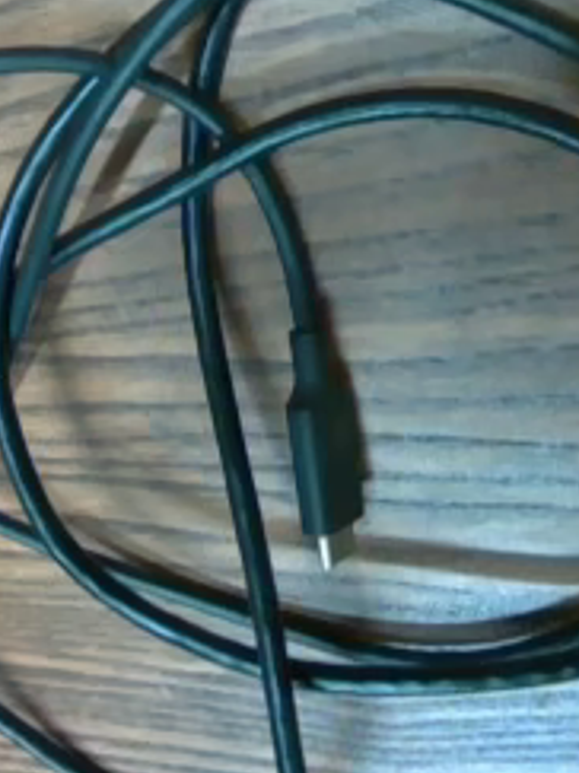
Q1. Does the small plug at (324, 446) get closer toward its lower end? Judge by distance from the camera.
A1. no

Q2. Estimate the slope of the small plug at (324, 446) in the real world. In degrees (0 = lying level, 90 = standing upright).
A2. 9 degrees

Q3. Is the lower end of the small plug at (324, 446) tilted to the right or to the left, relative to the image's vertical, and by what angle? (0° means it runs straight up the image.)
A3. to the right by 5 degrees

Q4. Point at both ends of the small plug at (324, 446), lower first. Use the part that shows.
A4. (336, 567) and (313, 330)

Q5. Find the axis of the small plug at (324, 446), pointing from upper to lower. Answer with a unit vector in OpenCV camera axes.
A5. [0.09, 0.96, 0.27]

